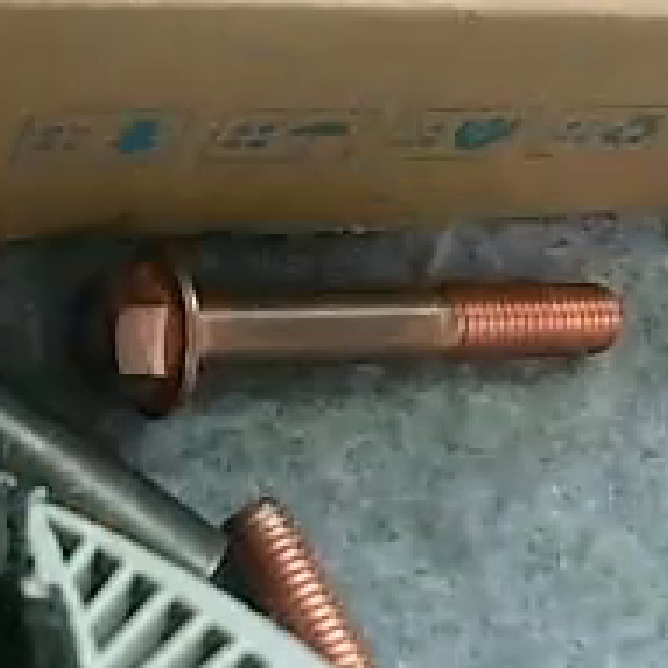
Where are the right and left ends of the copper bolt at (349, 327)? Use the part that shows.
(620, 315) and (92, 338)

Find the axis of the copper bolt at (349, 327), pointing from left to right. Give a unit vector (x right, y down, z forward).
(0.85, -0.04, 0.53)

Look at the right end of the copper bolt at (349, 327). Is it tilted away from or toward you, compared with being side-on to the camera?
away from me

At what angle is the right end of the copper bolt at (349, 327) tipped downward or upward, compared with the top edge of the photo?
upward by 3 deg

